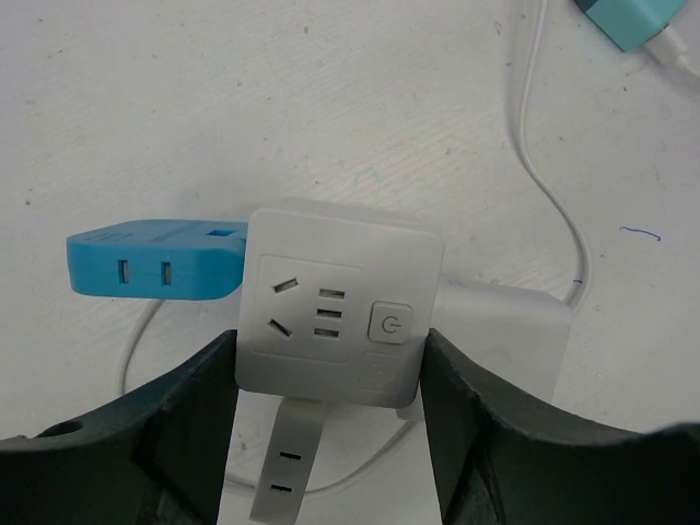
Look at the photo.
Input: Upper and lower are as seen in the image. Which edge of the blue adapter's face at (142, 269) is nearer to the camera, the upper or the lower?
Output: the upper edge
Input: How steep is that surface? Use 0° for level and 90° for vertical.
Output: 14 deg
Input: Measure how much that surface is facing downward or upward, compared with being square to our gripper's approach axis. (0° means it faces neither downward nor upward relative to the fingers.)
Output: 36 deg upward
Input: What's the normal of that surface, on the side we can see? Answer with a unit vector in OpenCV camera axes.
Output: (-0.02, 0.20, -0.98)
